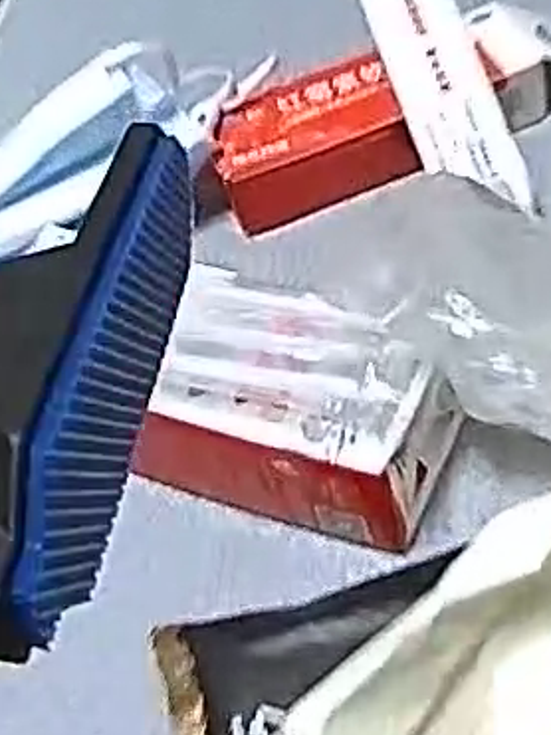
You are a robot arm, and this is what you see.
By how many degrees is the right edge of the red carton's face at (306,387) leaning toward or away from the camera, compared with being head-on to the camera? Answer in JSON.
{"direction": "toward", "degrees": 14}
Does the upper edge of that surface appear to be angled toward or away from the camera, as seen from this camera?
Away
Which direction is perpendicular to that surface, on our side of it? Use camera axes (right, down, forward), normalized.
x=-0.22, y=-0.56, z=-0.80
